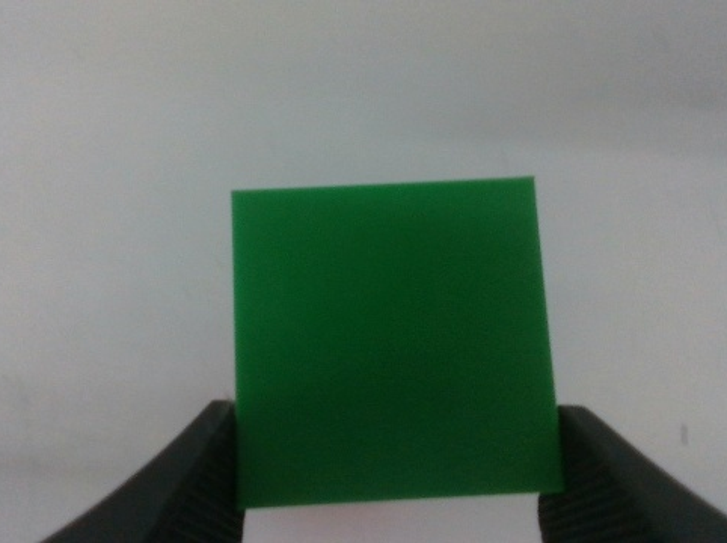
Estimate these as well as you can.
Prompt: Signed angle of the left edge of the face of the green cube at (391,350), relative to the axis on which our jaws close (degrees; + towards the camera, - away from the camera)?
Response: -3

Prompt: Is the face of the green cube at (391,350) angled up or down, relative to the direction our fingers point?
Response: Up

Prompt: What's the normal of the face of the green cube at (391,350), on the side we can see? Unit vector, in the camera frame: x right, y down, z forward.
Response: x=-0.03, y=-0.16, z=-0.99

